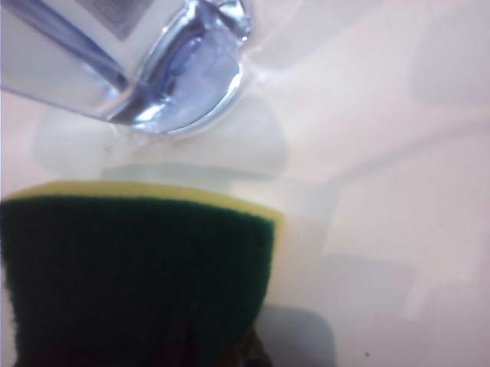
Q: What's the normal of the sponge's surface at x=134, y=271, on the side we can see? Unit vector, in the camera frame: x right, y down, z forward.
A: x=-0.22, y=-0.02, z=-0.98
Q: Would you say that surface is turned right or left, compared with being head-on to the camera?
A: left
